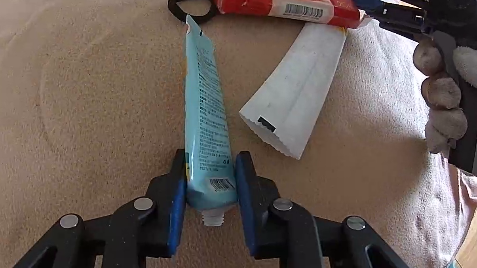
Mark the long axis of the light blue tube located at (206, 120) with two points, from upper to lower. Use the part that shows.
(200, 14) and (212, 226)
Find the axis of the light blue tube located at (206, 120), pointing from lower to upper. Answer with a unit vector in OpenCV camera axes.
(-0.12, -0.89, 0.44)
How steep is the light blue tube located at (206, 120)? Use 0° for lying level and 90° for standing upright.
8 deg
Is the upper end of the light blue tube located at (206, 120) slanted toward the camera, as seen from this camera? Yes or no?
no
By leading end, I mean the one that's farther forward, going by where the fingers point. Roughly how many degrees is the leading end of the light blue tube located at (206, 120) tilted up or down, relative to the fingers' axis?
up by 39 deg
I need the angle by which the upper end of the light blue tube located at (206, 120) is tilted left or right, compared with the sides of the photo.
left by 3 deg
